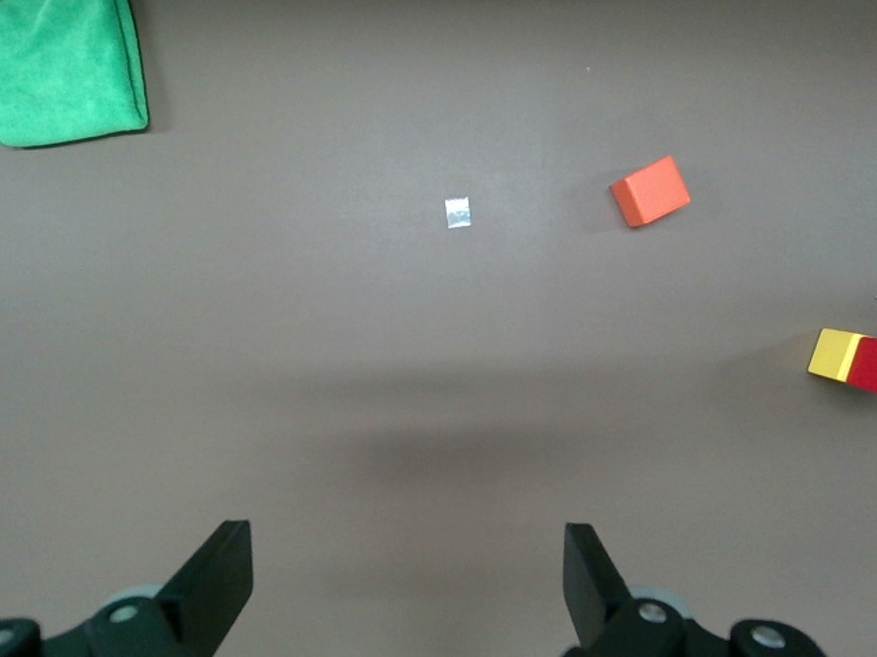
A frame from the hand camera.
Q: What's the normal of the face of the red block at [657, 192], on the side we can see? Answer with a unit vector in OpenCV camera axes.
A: [-0.02, 0.14, -0.99]
